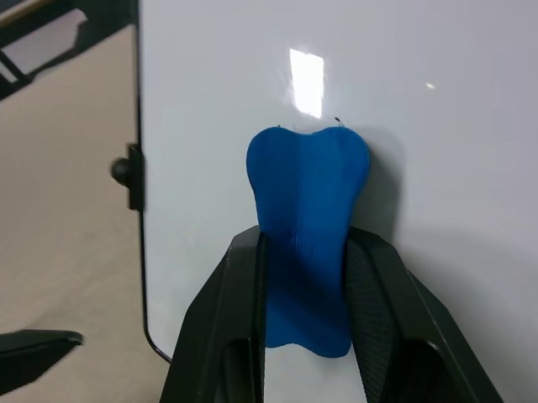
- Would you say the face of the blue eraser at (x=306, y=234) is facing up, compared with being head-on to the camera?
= no
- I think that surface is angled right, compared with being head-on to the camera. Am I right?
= no
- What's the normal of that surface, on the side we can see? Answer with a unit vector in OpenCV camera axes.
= (-0.35, 0.11, -0.93)
